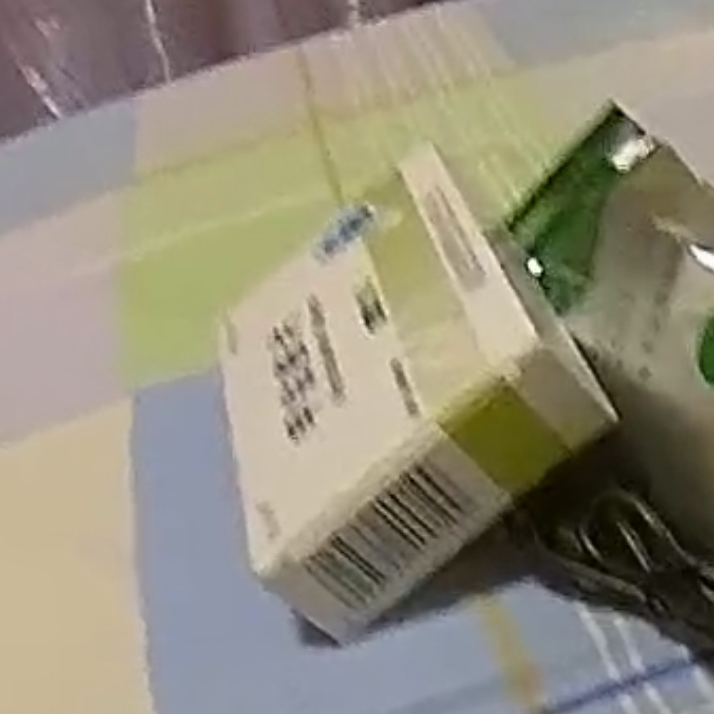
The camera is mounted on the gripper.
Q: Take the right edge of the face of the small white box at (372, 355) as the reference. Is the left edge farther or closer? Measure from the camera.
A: Farther
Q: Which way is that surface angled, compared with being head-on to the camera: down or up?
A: Up
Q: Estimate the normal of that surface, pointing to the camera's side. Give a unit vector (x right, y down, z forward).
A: (-0.66, -0.63, -0.41)
